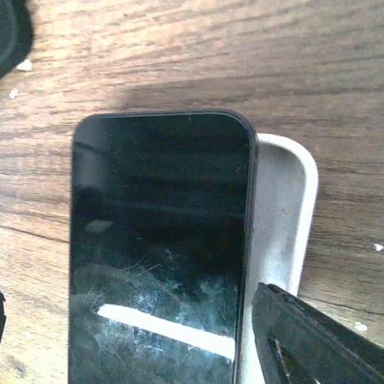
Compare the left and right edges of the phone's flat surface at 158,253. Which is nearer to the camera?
The right edge.
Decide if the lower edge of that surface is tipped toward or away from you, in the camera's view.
Away from me.
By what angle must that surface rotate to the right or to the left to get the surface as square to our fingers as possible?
Turn it to the right by 32°.
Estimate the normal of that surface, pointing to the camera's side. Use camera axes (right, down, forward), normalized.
[-0.33, 0.12, -0.94]
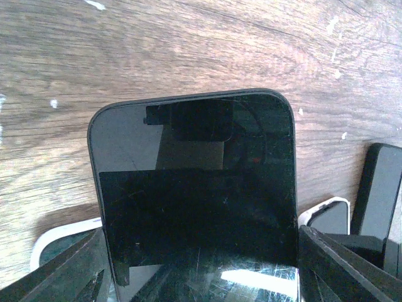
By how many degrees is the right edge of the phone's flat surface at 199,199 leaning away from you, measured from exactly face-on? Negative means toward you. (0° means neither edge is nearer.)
2
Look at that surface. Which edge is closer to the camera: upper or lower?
The upper edge.
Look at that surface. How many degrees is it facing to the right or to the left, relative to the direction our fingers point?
To the right by 3°.
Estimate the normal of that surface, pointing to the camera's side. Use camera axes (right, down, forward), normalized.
[0.04, 0.08, -1.00]
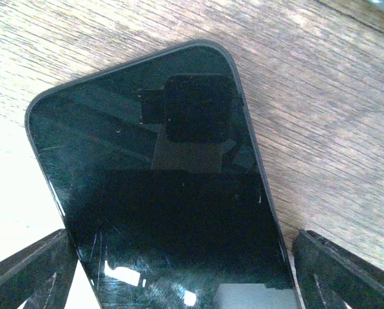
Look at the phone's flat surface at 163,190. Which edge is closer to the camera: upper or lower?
The upper edge.
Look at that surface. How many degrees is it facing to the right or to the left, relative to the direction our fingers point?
To the left by 1°.
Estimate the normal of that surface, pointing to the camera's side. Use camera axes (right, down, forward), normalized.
[0.02, 0.20, -0.98]
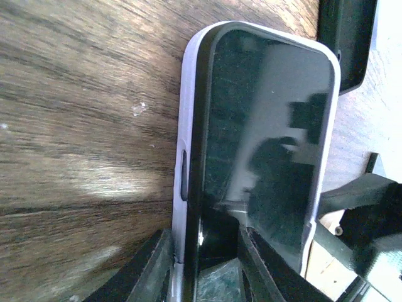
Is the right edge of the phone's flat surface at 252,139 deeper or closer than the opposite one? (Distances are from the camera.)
Deeper.
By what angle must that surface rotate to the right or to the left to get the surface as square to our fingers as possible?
Turn it to the left by 31°.
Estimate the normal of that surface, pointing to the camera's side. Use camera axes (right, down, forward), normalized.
[0.50, 0.20, -0.84]
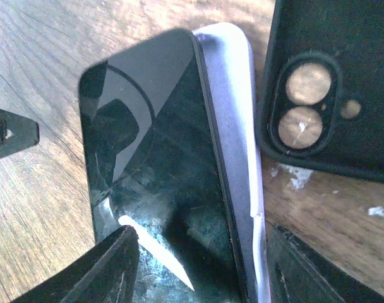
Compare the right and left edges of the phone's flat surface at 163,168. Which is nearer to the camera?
The right edge.
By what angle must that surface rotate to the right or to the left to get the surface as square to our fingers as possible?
Turn it to the right by 28°.
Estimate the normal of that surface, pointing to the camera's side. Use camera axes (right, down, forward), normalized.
[-0.46, -0.05, -0.89]
